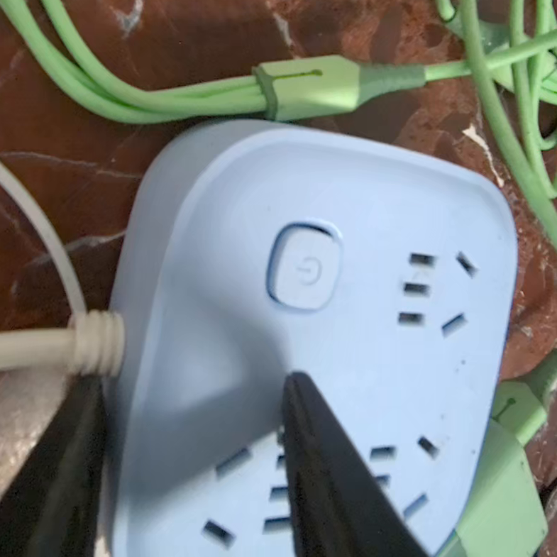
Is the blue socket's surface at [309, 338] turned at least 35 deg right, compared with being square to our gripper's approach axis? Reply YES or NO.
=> NO
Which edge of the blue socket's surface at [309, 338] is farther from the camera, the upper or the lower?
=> the lower edge
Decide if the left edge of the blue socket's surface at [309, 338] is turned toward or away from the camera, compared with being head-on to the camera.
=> toward the camera
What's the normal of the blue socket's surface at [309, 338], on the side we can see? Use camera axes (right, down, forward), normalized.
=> [0.52, 0.34, -0.79]
